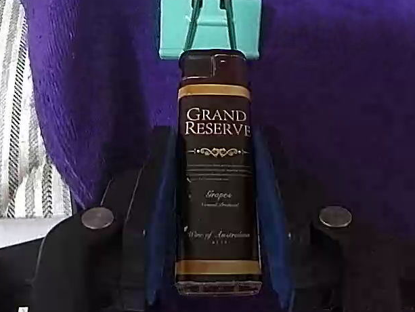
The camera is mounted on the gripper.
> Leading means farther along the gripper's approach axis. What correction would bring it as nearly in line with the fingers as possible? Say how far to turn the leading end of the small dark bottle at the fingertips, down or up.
Turn it down by 37 degrees.
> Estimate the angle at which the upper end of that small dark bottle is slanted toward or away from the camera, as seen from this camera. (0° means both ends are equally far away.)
Away by 20 degrees.
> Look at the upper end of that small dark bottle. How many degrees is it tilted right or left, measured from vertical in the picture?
Left by 1 degree.
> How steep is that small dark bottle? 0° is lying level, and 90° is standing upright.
1 degree.
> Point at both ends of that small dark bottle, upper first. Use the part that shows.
(215, 49) and (217, 296)
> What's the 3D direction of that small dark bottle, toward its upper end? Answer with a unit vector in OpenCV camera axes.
[0.00, -0.94, 0.35]
